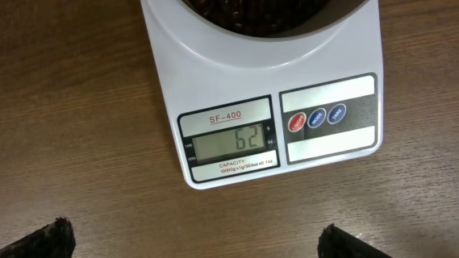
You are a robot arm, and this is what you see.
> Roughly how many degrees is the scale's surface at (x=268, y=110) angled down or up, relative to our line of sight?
11° down
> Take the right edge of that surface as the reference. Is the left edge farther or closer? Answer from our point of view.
closer
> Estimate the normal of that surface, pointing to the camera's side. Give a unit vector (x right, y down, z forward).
(0.11, 0.24, -0.96)
